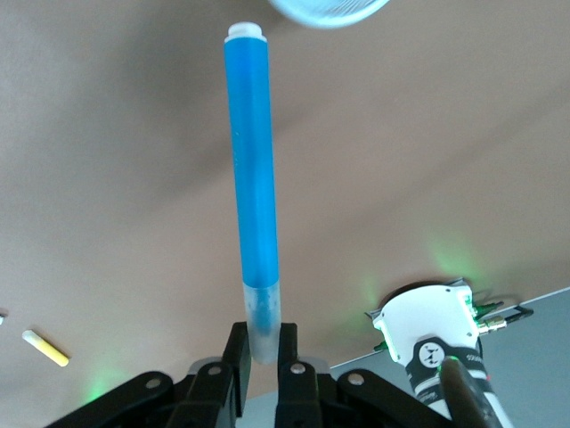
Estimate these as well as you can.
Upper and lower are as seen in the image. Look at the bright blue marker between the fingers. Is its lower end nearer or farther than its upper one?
Farther.
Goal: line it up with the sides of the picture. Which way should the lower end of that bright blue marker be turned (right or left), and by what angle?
Turn it left by 4°.
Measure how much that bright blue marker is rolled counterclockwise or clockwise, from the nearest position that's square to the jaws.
Counterclockwise by 1°.
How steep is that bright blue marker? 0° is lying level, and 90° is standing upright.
27°.
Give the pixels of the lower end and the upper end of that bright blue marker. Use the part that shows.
<267, 363> and <245, 22>
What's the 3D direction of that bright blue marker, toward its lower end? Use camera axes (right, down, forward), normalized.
x=0.04, y=0.95, z=0.32
